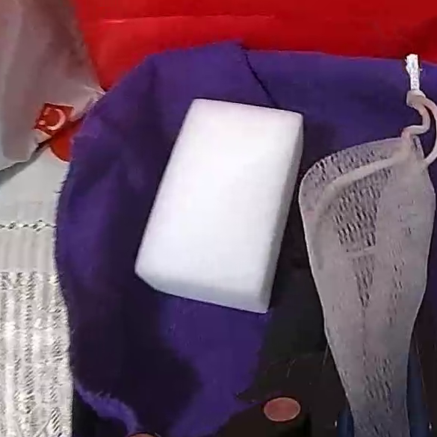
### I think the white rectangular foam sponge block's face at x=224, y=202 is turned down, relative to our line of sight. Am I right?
no

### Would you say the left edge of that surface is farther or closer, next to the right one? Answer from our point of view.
farther

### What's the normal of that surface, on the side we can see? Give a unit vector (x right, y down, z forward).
[-0.15, -0.39, -0.91]

